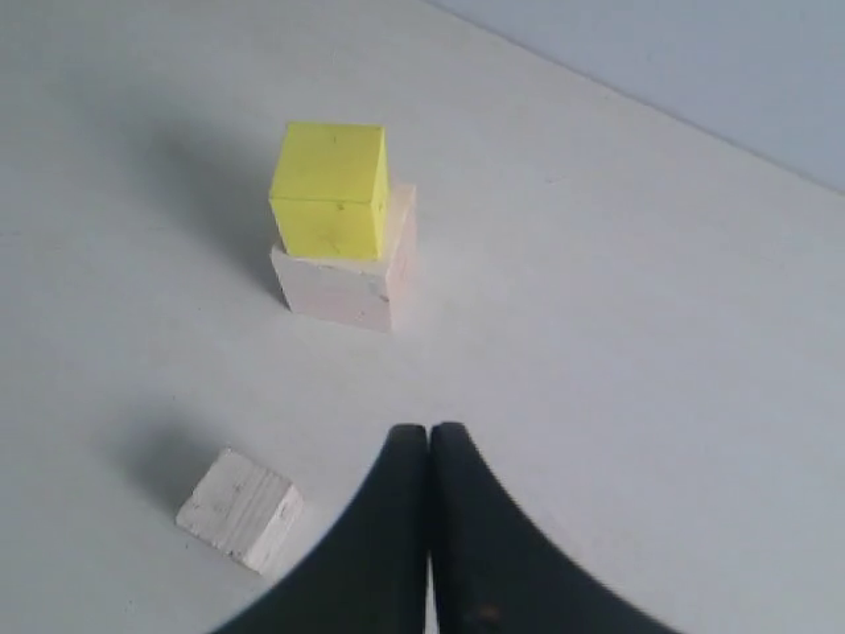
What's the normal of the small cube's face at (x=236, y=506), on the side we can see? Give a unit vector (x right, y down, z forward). (-0.02, -0.46, -0.89)
